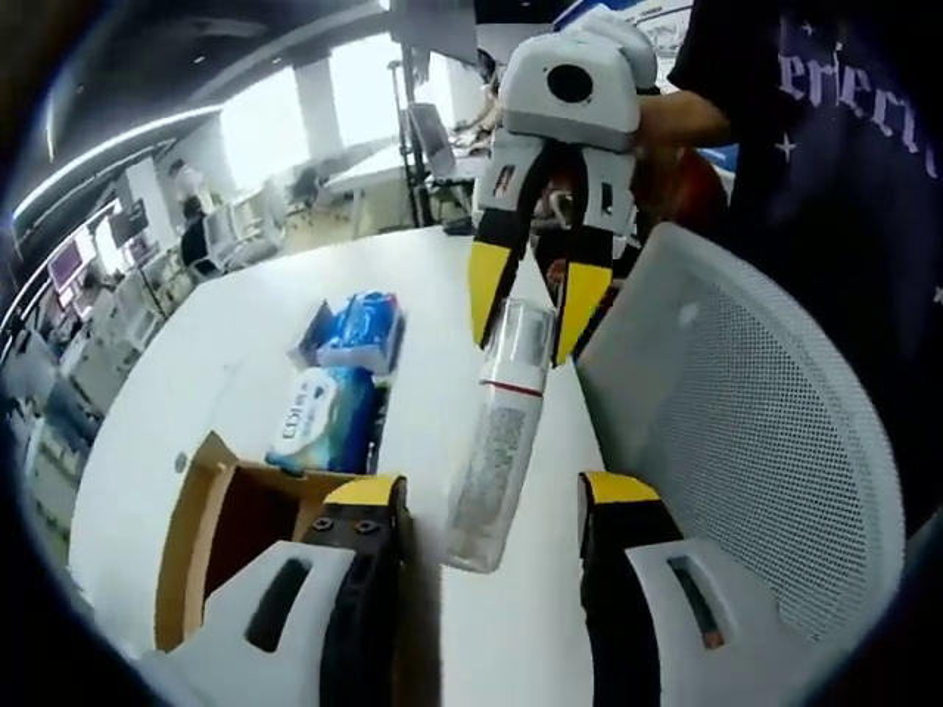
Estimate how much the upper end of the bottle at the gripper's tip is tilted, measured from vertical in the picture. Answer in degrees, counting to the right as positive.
13
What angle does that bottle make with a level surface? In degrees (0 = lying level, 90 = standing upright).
26°
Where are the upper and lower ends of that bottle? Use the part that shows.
530,301 and 467,570
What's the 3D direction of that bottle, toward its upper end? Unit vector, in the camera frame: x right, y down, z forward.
(0.24, -0.93, 0.29)
